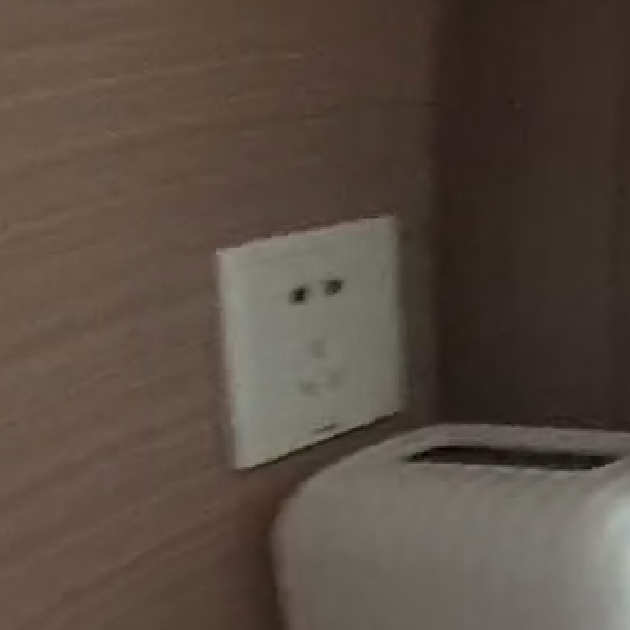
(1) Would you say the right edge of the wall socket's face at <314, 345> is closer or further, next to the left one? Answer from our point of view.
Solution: further
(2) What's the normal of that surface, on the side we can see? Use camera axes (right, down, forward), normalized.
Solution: (0.61, -0.04, -0.79)
